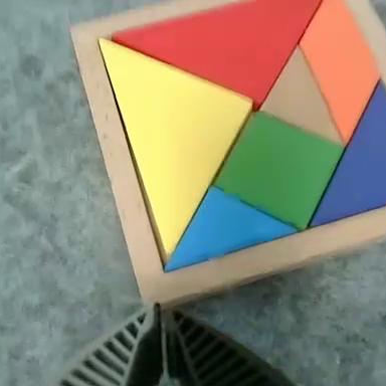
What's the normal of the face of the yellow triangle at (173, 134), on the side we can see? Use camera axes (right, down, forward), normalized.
x=-0.04, y=-0.36, z=-0.93
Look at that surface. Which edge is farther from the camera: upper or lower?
Upper.
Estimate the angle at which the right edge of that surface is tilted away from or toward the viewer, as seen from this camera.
Toward by 5 deg.
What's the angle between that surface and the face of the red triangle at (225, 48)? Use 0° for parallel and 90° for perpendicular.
1 deg.
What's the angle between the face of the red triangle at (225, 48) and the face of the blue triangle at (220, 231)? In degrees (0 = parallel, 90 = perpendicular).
1 deg.
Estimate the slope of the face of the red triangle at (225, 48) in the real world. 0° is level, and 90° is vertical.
1 deg.
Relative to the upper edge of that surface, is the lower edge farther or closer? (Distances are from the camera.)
Closer.
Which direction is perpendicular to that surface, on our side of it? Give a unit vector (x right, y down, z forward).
x=-0.05, y=-0.36, z=-0.93
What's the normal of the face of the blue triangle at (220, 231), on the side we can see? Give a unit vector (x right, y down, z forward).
x=-0.05, y=-0.39, z=-0.92
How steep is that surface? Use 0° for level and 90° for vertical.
0 deg.
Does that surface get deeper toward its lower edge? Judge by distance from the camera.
No.
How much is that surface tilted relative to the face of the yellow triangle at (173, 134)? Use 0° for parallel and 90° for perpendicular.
1 deg.
